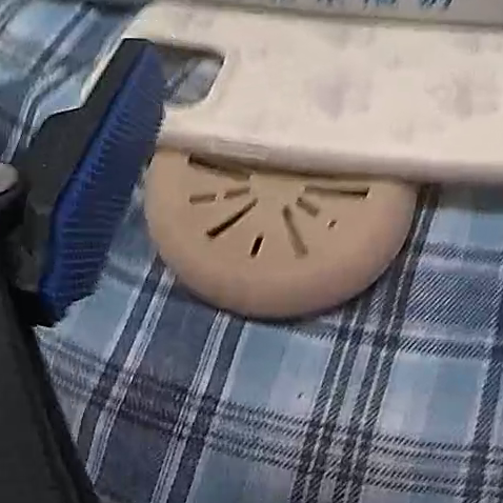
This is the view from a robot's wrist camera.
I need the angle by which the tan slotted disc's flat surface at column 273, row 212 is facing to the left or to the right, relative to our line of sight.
To the left by 5 degrees.
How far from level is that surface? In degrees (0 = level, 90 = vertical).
4 degrees.
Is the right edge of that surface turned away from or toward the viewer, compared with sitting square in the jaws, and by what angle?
Toward the viewer by 1 degree.
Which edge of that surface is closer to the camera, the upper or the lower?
The lower edge.
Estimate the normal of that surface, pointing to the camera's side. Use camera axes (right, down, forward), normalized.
(-0.11, -0.43, -0.90)
